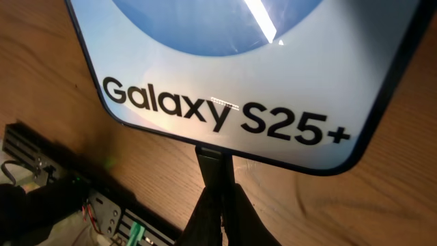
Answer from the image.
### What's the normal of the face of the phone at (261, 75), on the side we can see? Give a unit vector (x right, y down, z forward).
[-0.27, 0.47, -0.84]

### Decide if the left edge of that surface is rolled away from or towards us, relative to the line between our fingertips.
Away.

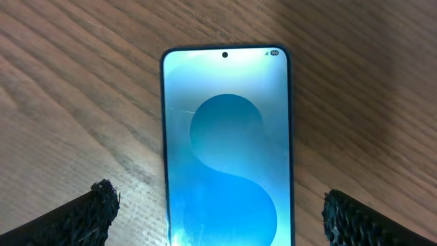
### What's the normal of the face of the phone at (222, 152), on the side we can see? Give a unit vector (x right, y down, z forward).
[0.01, 0.04, -1.00]

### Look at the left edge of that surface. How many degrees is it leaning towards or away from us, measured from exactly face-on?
2° towards.

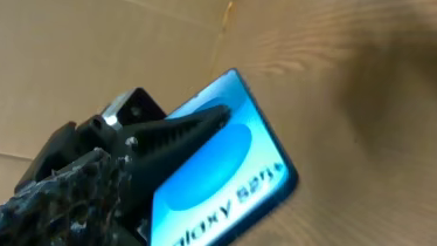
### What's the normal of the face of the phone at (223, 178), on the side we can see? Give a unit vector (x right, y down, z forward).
[-0.60, -0.67, -0.43]

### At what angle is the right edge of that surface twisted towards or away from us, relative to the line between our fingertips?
32° towards.

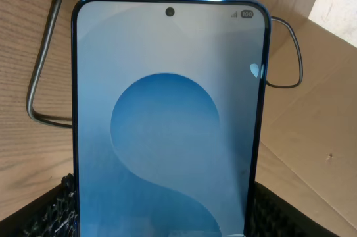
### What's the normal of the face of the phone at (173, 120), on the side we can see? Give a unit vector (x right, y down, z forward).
[0.04, 0.14, -0.99]

